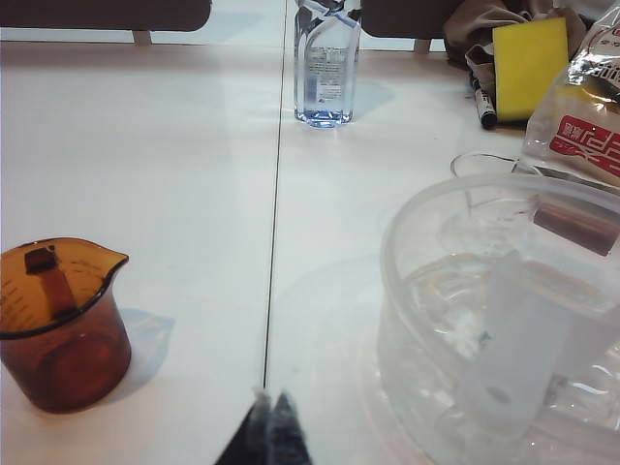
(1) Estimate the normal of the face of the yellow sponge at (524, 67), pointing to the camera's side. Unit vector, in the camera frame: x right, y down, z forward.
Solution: x=-0.43, y=-0.17, z=-0.89
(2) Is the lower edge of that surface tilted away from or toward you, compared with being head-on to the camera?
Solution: Toward me.
